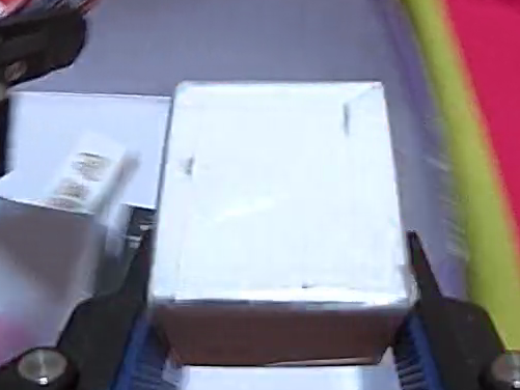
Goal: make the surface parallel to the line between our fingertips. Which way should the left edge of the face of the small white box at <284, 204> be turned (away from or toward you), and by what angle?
Turn it 1 degree away from me.
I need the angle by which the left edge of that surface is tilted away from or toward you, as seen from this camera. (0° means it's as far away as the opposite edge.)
2 degrees toward me.
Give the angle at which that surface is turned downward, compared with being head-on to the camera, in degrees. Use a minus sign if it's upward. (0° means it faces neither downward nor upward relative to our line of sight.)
-30
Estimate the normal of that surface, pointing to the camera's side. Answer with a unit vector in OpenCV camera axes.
[-0.01, -0.51, -0.86]
